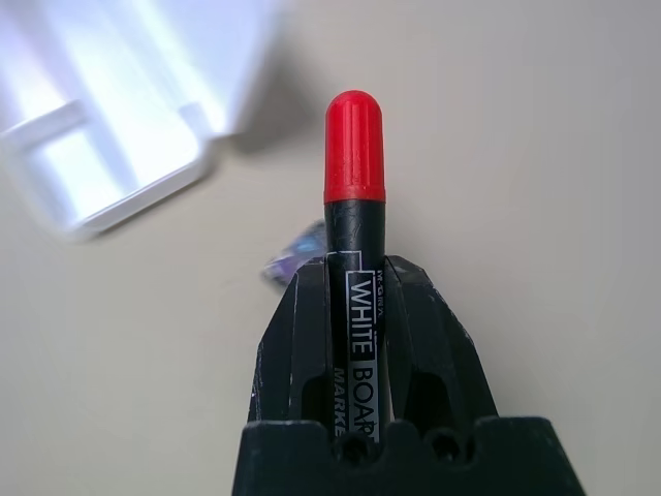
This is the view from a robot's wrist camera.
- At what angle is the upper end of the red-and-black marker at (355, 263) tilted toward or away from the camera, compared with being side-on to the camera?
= away by 8°
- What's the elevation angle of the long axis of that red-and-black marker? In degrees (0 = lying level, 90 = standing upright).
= 3°
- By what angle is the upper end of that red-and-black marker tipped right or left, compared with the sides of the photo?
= left by 1°
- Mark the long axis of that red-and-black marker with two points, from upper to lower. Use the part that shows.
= (352, 91) and (358, 441)
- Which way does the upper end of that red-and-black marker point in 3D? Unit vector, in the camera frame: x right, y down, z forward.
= x=-0.01, y=-0.99, z=0.15
